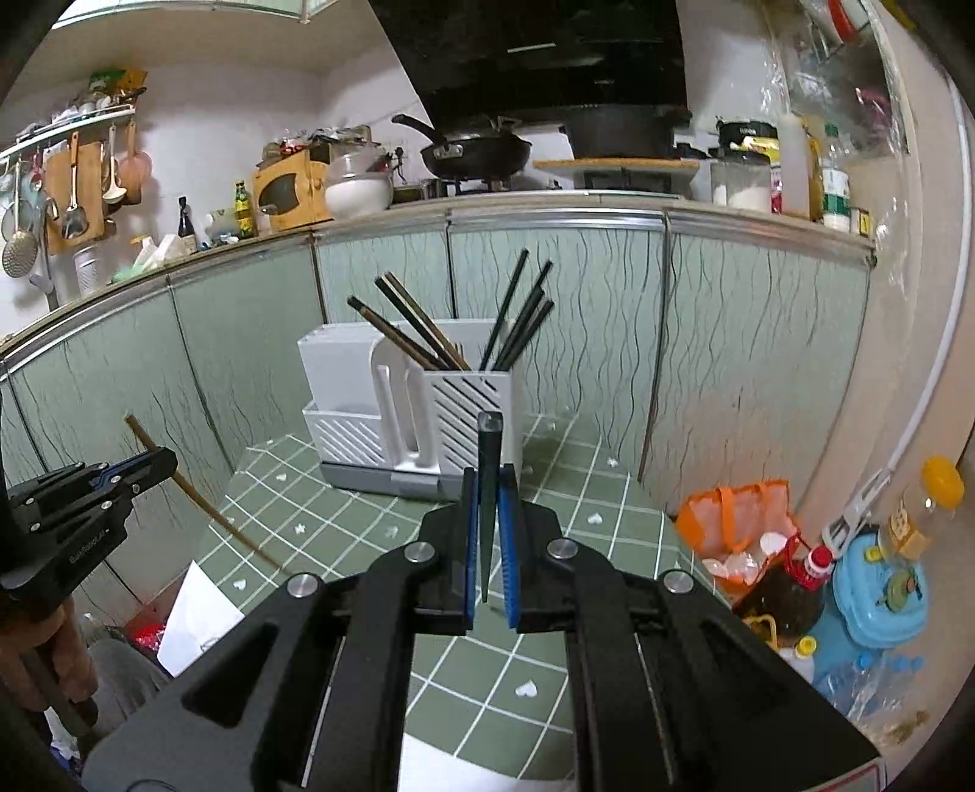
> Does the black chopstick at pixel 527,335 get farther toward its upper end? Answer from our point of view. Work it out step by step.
Ends: upper 551,300; lower 503,371
Axis, lower to upper (right, down, forward): [0.34, -0.50, -0.79]
Result: no
